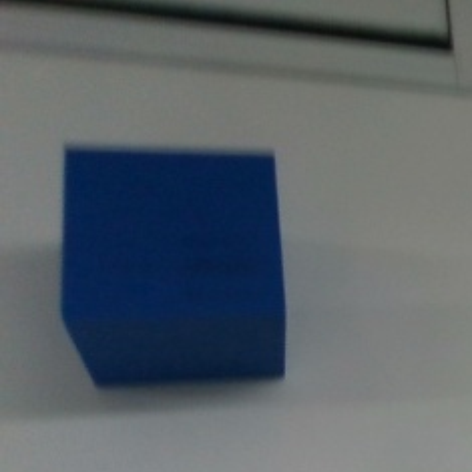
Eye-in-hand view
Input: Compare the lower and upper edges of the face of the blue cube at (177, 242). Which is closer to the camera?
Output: the lower edge
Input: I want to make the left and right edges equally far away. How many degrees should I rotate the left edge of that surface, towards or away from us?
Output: turn it towards us by 8°
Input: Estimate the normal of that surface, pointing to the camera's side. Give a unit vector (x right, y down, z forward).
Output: [-0.07, -0.44, -0.89]
